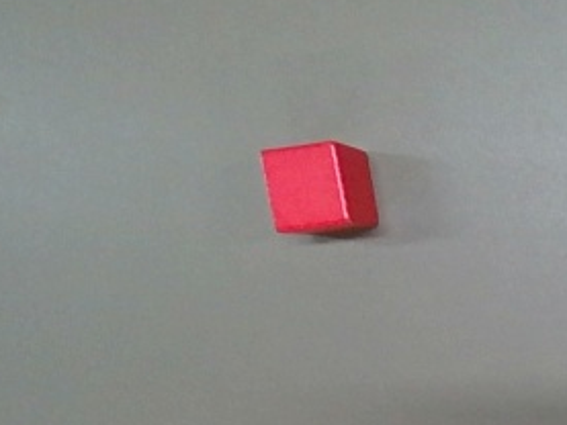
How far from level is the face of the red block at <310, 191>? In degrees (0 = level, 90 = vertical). 2°
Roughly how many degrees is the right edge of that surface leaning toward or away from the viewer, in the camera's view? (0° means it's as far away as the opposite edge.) toward the viewer by 26°
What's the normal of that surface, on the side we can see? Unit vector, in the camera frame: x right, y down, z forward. (-0.46, -0.02, -0.89)
